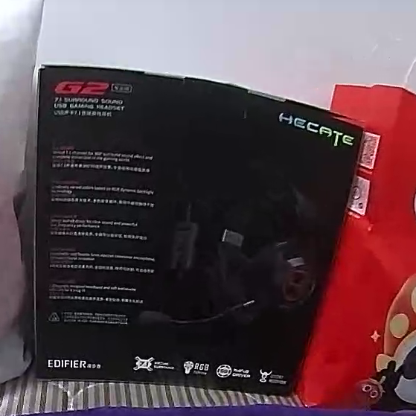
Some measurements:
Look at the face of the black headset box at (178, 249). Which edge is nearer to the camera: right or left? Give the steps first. Normal (right, down, forward): [0.23, 0.18, -0.96]
Result: the left edge
